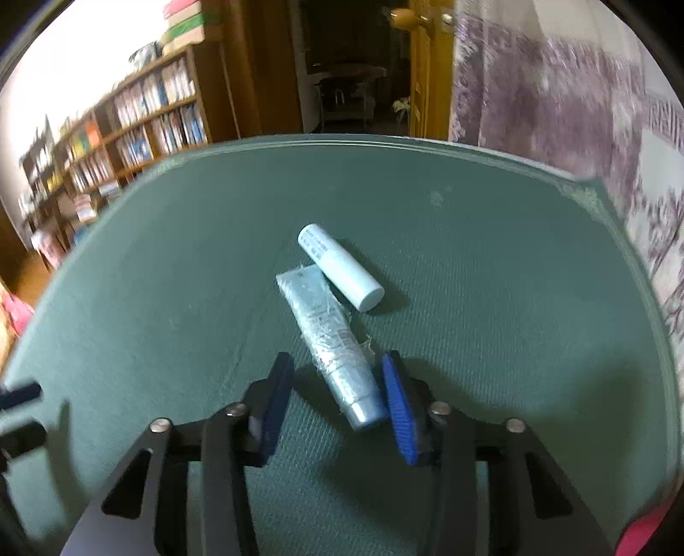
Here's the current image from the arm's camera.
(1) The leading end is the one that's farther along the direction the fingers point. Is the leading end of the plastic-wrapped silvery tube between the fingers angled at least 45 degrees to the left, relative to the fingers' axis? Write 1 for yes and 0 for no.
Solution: 0
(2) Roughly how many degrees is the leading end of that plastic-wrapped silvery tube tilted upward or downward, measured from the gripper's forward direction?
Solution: up by 30 degrees
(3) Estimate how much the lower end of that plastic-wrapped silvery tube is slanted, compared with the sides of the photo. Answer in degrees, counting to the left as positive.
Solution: -26
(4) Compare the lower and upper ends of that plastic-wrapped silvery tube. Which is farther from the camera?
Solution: upper
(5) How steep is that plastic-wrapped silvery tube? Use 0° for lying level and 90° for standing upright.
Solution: 5 degrees
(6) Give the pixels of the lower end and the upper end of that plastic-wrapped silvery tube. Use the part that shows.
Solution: (373, 424) and (295, 266)
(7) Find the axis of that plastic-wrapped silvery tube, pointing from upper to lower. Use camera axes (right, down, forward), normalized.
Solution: x=0.40, y=0.62, z=-0.67
